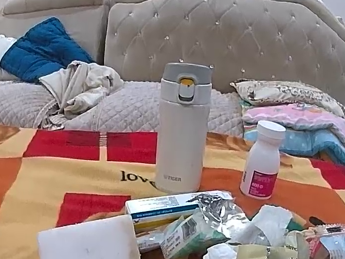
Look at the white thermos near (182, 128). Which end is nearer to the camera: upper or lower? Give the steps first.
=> Ends: upper (188, 62); lower (174, 194)
Axis, lower to upper (right, down, forward): x=0.09, y=-0.93, z=-0.36
Result: the upper end
